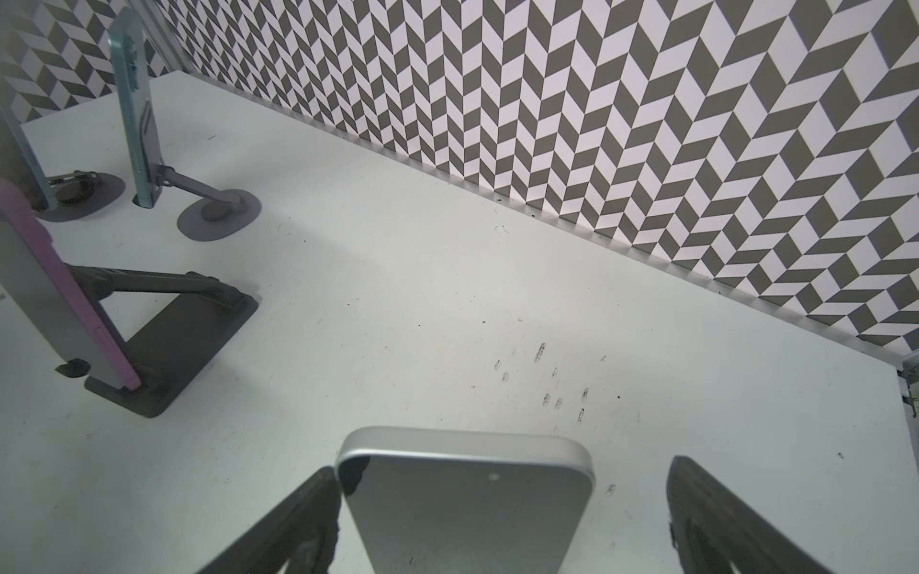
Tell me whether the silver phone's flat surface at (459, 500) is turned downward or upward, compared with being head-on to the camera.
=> Down.
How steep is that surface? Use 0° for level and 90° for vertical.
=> 70 degrees.
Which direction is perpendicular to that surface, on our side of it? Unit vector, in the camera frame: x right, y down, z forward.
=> [-0.10, 0.52, -0.85]
